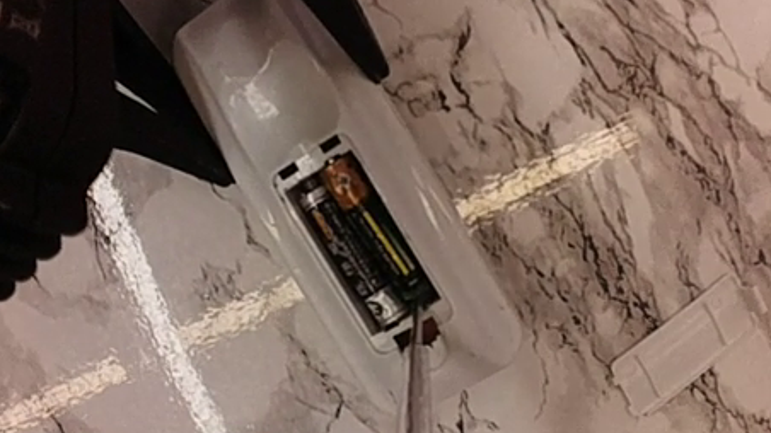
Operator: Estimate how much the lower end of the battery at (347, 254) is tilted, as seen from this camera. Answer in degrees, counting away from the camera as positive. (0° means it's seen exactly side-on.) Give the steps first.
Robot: Ends: lower (394, 325); upper (301, 182)
Axis, upper to lower (right, down, forward): (0.54, 0.84, 0.01)
Result: 2
